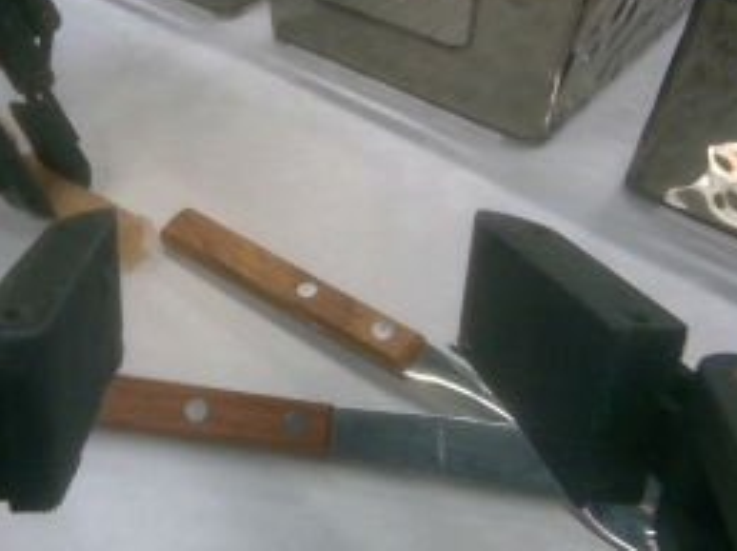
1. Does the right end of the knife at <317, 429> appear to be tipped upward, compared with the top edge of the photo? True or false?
false
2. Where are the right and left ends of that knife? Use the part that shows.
<558, 463> and <102, 397>
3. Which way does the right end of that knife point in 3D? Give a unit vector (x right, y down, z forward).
[1.00, 0.09, 0.02]
